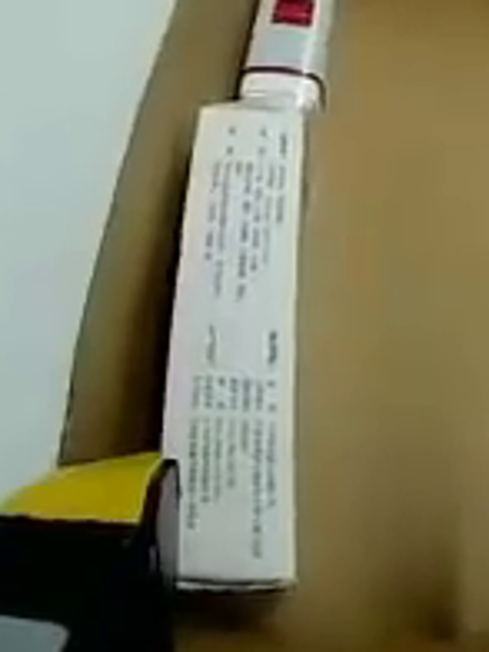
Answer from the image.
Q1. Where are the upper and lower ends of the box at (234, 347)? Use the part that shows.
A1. (249, 105) and (234, 589)

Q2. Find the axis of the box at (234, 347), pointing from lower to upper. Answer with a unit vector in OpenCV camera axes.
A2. x=0.04, y=-0.93, z=0.37

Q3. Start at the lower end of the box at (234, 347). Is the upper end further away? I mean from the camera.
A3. yes

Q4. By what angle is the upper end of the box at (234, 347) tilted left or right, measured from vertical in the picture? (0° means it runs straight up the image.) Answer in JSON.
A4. {"direction": "right", "degrees": 2}

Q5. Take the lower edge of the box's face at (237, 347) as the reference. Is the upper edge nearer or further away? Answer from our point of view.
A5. further away

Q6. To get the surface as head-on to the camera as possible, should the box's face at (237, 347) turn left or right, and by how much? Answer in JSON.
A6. {"turn": "right", "degrees": 4}

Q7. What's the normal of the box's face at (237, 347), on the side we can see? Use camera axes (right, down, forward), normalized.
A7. x=-0.05, y=-0.37, z=-0.93

